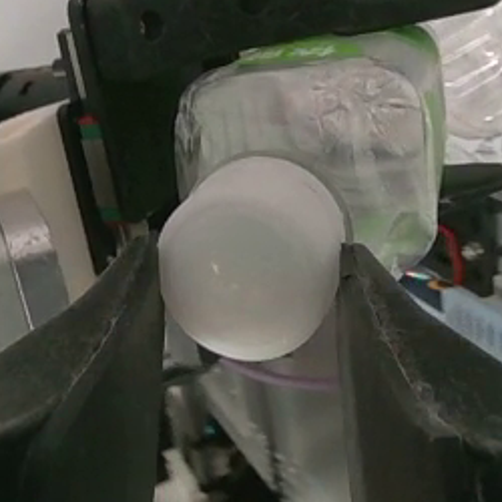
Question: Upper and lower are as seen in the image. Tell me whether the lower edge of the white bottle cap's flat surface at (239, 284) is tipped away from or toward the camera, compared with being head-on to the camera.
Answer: away

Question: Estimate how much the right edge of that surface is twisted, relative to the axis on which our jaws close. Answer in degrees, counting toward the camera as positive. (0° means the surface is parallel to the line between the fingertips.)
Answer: 5

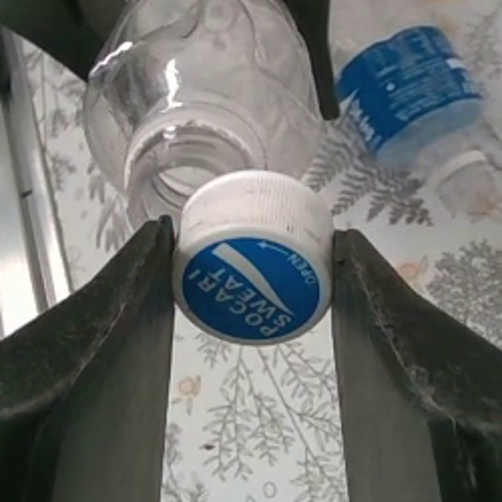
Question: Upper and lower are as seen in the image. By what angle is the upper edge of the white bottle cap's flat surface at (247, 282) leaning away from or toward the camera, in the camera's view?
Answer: toward by 39 degrees

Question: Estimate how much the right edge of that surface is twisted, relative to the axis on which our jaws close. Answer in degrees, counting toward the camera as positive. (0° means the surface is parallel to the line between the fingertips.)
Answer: 4

